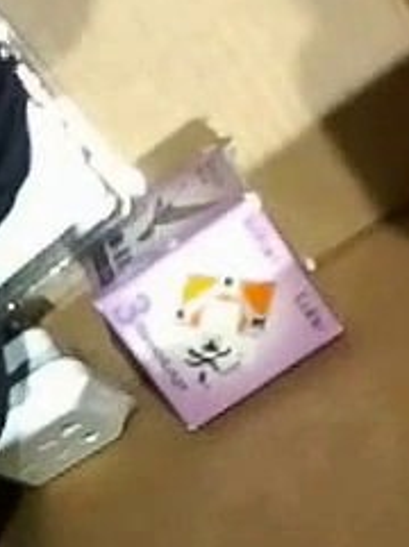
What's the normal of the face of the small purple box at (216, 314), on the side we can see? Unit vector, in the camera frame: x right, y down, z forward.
(0.20, 0.33, -0.92)
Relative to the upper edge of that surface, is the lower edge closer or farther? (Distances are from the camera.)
Farther.
